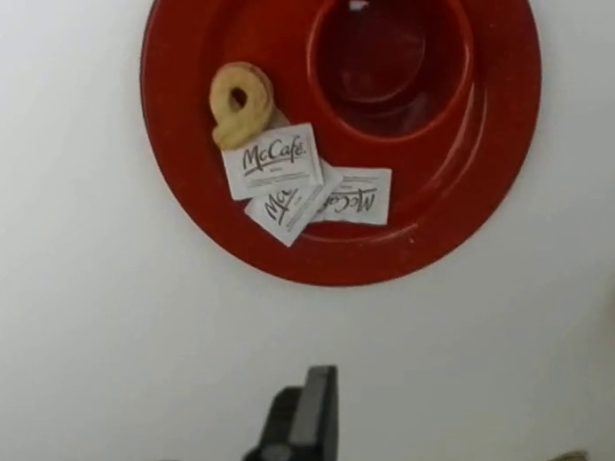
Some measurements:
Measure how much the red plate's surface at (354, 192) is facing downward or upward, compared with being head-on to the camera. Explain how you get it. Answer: Normal (right, down, forward): [0.01, 0.38, -0.93]
Result: downward by 19°
